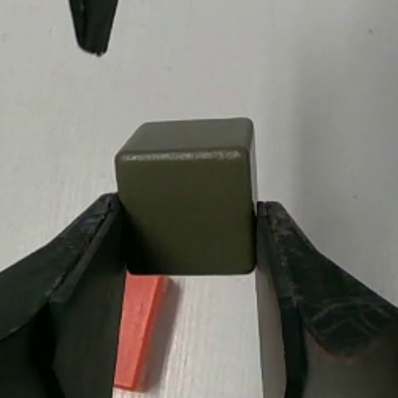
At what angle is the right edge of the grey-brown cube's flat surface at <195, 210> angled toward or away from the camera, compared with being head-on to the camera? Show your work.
Normal (right, down, forward): (-0.10, 0.32, -0.94)
Result: 7° toward.
